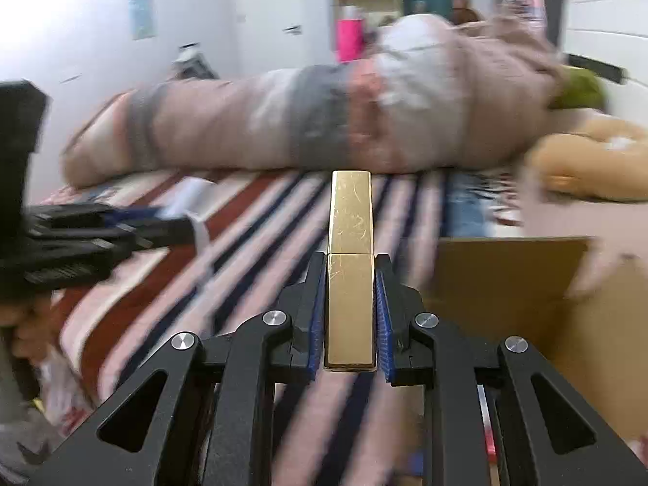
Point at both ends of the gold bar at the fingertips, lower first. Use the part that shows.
(x=349, y=372) and (x=352, y=171)
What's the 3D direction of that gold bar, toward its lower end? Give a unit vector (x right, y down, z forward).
x=-0.06, y=0.86, z=-0.50
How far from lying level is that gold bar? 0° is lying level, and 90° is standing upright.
21°
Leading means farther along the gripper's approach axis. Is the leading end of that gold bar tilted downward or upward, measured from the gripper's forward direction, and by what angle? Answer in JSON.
{"direction": "up", "degrees": 34}
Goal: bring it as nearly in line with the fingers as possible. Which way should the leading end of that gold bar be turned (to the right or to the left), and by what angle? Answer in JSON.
{"turn": "left", "degrees": 2}
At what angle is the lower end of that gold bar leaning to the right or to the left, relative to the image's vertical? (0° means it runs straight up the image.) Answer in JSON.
{"direction": "left", "degrees": 1}
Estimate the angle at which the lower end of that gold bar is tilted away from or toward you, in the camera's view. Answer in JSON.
{"direction": "toward", "degrees": 28}
